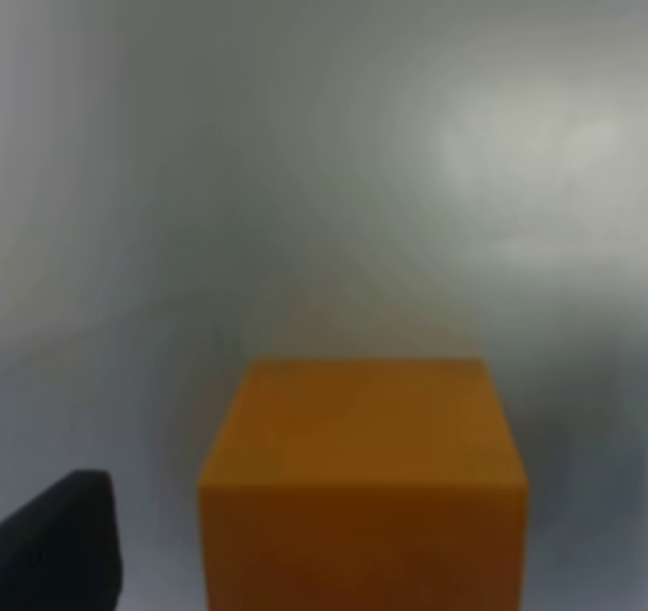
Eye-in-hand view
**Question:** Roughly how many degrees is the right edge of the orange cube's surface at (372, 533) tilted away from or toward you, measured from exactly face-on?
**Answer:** 0 degrees.

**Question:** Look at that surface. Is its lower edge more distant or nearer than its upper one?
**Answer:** More distant.

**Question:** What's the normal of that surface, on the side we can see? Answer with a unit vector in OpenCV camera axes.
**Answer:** x=-0.05, y=0.26, z=-0.96

